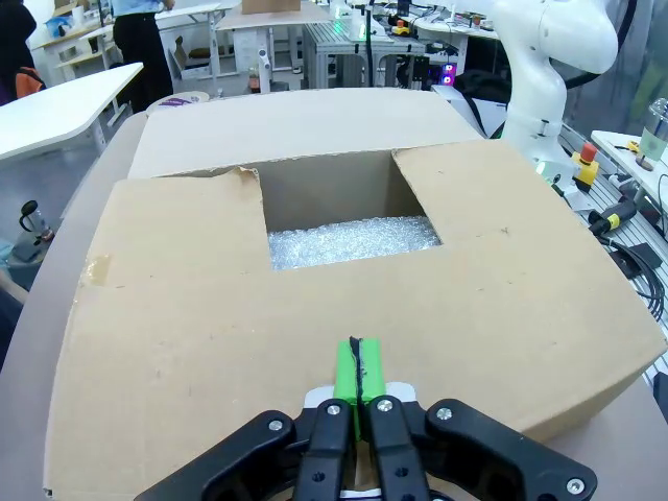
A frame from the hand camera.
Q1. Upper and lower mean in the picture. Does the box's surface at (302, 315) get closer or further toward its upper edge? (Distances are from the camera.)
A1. further

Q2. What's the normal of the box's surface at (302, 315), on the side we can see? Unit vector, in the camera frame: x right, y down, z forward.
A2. x=-0.01, y=-0.77, z=-0.64

